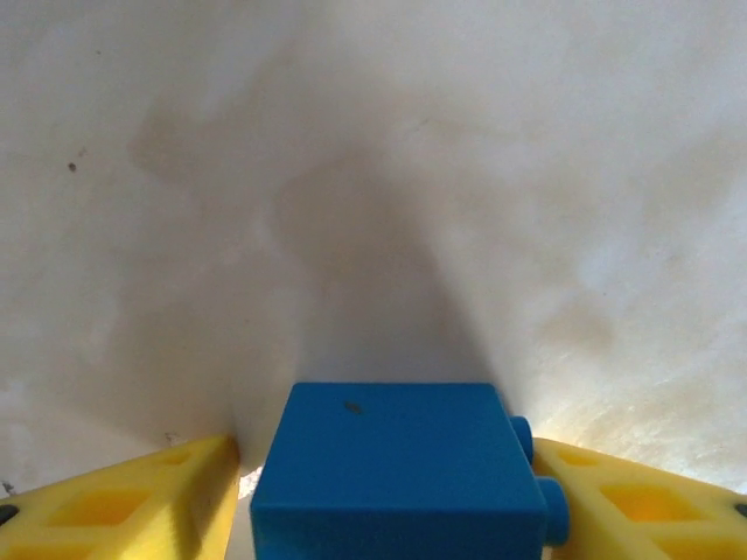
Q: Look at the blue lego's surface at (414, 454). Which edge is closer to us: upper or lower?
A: lower
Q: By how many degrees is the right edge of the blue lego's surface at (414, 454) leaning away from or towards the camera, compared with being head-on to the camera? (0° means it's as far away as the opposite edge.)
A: away by 3°
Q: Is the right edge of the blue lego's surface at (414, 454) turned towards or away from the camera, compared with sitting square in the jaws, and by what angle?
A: 0°
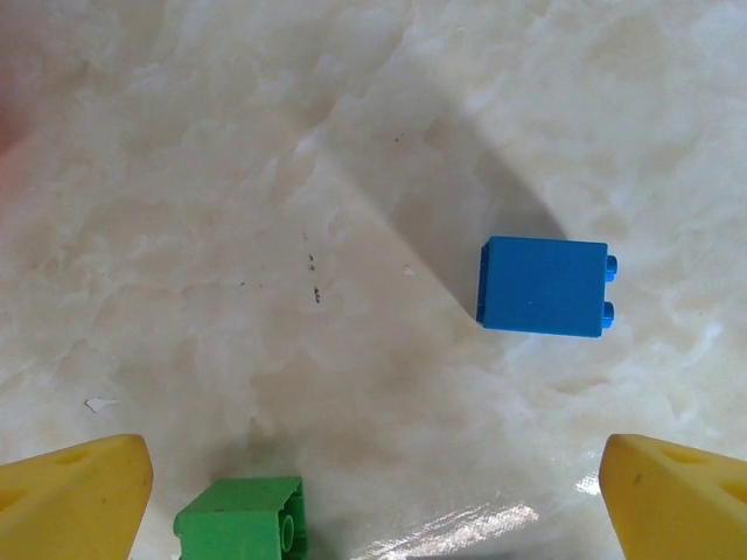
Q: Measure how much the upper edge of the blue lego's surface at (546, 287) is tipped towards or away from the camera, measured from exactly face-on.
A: away by 1°
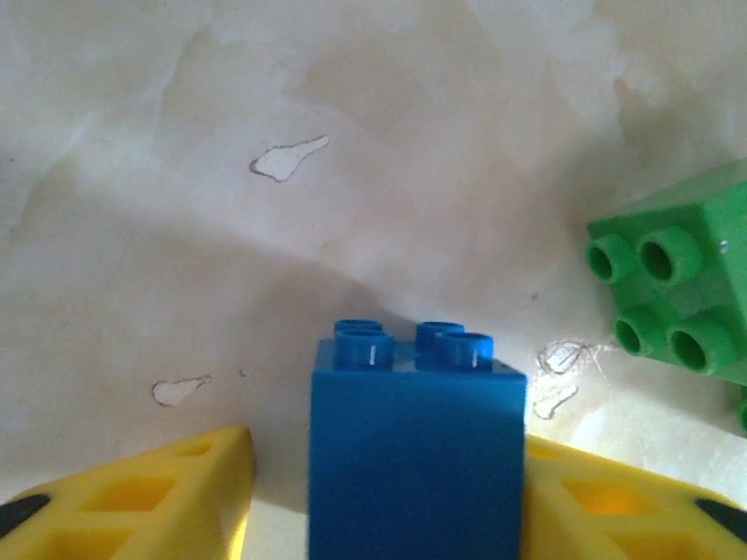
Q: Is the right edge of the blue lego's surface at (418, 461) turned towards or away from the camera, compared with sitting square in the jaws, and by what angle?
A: away by 3°
